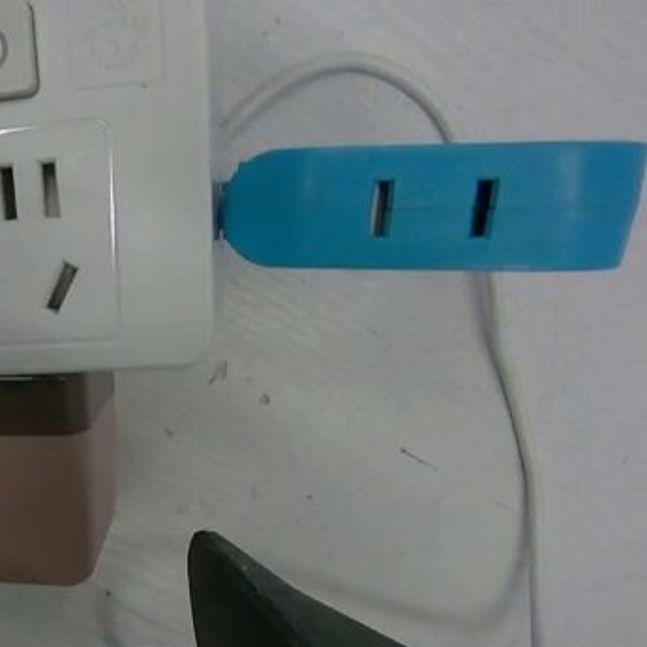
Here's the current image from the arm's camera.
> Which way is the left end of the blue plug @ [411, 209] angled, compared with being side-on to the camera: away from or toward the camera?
toward
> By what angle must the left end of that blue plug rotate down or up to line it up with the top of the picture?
turn it up by 2 degrees
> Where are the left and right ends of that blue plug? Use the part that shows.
[224, 215] and [638, 202]
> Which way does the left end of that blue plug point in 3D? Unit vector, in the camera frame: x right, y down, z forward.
[-1.00, -0.03, -0.09]
